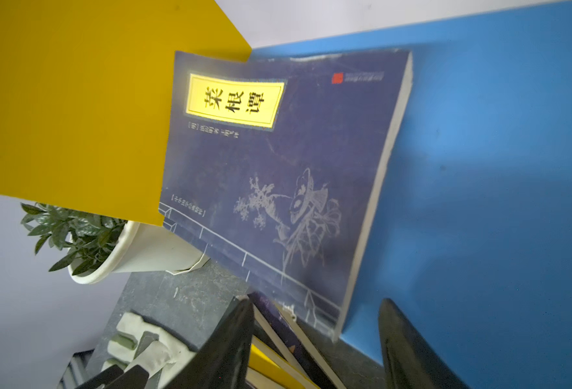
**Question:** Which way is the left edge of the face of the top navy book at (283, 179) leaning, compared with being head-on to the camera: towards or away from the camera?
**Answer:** away

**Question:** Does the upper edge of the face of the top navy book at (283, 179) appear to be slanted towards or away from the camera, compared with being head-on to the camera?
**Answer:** away

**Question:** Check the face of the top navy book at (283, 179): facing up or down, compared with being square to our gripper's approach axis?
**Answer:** up

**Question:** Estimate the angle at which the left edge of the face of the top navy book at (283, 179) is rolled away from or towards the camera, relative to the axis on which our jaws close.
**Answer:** away by 28 degrees

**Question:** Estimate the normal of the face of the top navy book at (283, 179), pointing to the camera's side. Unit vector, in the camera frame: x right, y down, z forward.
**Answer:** x=-0.56, y=-0.13, z=-0.82

